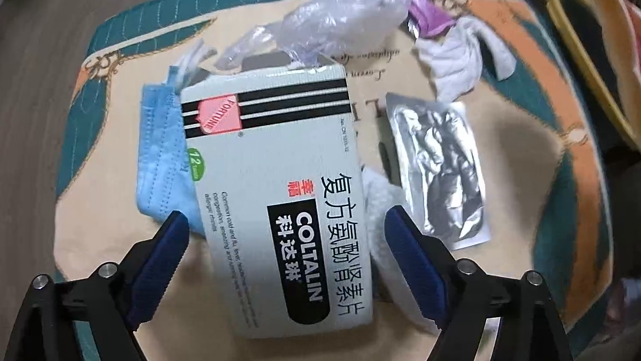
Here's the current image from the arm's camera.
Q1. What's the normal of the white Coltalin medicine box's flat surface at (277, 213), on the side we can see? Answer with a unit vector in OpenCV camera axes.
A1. (0.11, 0.16, -0.98)

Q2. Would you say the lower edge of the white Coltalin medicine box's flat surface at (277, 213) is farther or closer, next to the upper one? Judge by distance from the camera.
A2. farther

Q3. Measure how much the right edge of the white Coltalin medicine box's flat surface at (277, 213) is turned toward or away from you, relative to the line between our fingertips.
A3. toward me by 1°

